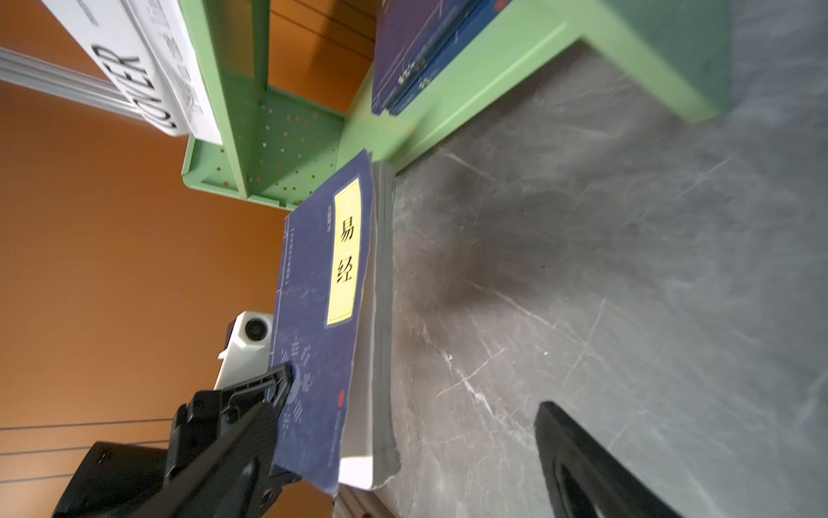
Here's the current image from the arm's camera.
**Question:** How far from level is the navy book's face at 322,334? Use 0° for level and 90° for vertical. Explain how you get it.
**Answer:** Normal (right, down, forward): [-0.68, -0.25, -0.69]
Up: [-0.88, -0.15, -0.46]
Result: 19°.

